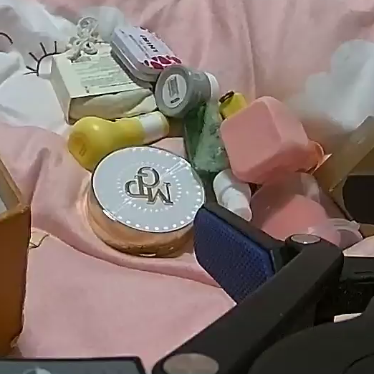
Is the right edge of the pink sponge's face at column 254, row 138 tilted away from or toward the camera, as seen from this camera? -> Toward the camera.
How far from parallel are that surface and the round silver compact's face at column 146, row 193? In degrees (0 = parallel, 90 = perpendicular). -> 58 degrees.
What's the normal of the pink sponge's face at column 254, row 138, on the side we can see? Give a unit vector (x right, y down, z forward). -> x=-0.53, y=-0.07, z=-0.85
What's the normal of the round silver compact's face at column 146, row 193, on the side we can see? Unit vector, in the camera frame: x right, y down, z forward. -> x=0.24, y=-0.65, z=-0.72
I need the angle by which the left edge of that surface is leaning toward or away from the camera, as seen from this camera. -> 15 degrees toward the camera.
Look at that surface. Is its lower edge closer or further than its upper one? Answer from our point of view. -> Closer.
